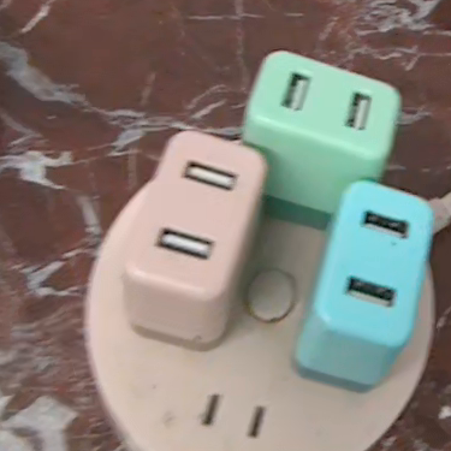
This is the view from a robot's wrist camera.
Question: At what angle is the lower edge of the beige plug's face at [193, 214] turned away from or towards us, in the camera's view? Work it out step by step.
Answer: Normal (right, down, forward): x=-0.01, y=-0.39, z=-0.92
Result: 23 deg towards us

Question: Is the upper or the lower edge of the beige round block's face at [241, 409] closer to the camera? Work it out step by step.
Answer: Normal (right, down, forward): x=0.01, y=-0.36, z=-0.93
Result: the lower edge

